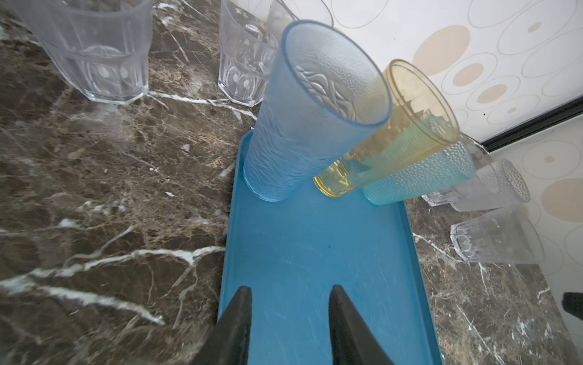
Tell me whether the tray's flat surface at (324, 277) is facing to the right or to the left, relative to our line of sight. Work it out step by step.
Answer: Normal (right, down, forward): x=0.45, y=-0.38, z=-0.81
Result: to the right
